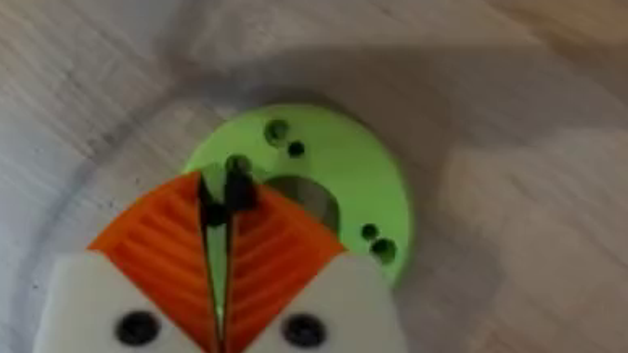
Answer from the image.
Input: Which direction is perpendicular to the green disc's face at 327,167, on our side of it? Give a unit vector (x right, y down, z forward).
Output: (0.03, 0.08, -1.00)
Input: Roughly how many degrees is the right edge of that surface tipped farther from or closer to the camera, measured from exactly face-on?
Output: 3° farther.
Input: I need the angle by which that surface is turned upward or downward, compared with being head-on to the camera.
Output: 4° down.
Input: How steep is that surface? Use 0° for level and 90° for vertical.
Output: 3°.
